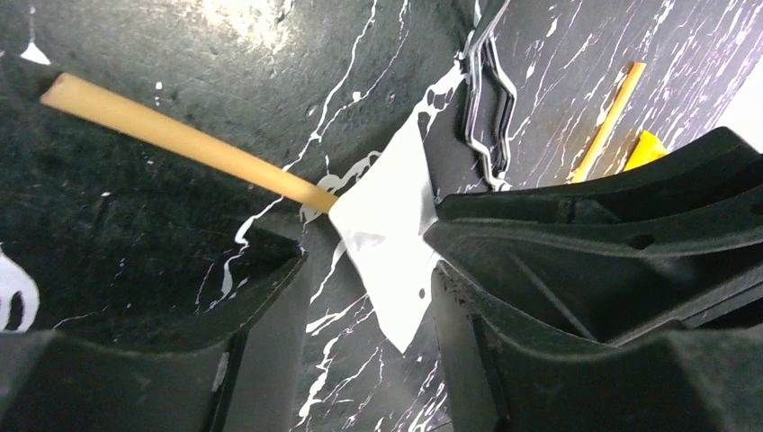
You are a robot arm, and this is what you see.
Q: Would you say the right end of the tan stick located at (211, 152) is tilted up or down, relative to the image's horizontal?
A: Down
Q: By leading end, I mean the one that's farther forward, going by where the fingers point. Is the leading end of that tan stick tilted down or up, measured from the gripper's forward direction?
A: Down
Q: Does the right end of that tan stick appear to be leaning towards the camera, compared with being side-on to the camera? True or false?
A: False
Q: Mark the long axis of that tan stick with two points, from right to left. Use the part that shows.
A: (335, 205) and (47, 82)
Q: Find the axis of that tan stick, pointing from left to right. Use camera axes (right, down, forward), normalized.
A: x=0.56, y=0.26, z=0.79
